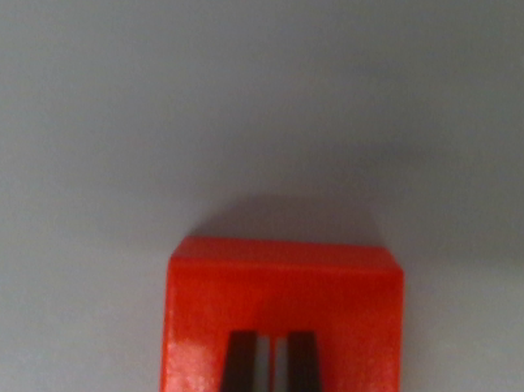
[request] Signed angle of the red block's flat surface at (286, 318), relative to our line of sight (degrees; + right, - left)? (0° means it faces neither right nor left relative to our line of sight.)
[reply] 2
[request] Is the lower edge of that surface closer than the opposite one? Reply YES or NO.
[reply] NO
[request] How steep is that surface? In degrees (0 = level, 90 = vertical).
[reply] 3°.
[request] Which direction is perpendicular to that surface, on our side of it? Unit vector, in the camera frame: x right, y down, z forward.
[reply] [0.00, 0.10, -0.99]
